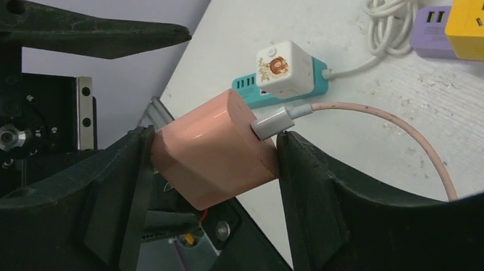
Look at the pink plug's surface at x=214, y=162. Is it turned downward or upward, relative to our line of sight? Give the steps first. Normal (right, down, forward): (-0.05, 0.52, -0.85)
Result: Downward
